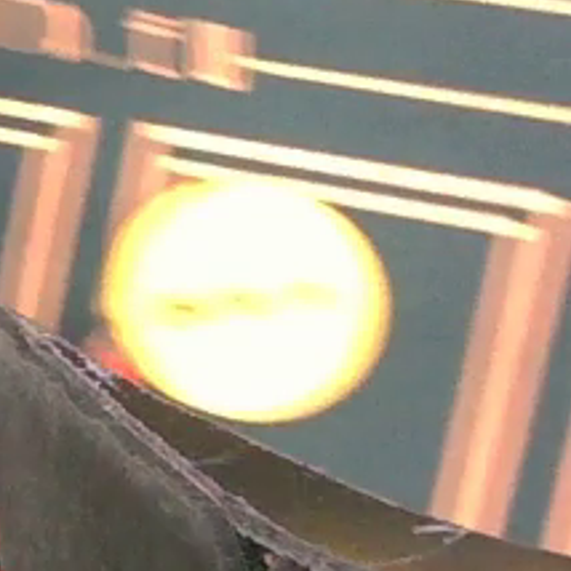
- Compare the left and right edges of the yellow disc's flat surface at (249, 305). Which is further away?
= The right edge.
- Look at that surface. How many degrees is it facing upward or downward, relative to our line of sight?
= Downward by 5°.
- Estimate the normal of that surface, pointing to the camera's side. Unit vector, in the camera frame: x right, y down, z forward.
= [0.23, 0.08, -0.97]
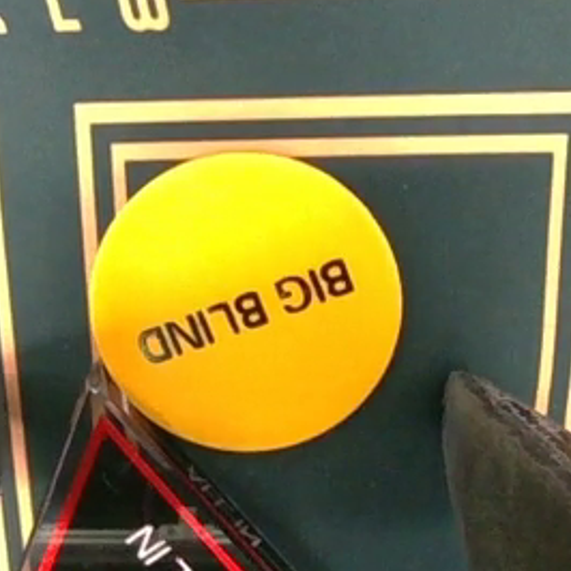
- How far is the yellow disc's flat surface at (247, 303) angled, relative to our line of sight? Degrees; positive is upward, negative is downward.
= -17
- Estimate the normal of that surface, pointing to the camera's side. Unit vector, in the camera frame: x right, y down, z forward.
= [0.01, 0.27, -0.96]
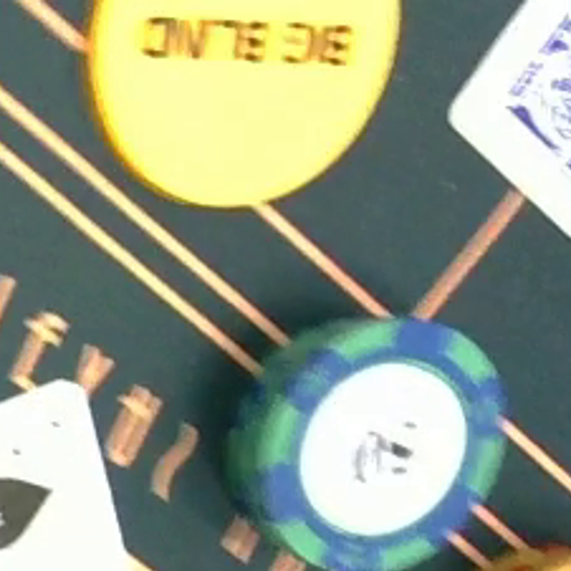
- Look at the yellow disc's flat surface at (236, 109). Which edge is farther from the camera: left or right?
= The right edge.
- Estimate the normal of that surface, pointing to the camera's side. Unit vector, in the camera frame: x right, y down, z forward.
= [0.61, 0.00, -0.79]
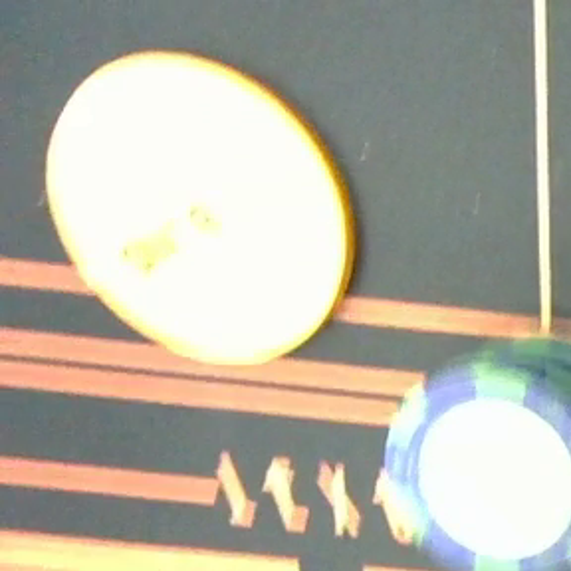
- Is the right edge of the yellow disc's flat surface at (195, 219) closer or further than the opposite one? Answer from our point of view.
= Closer.
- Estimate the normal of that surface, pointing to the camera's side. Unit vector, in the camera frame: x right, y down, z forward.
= [-0.53, 0.20, -0.82]
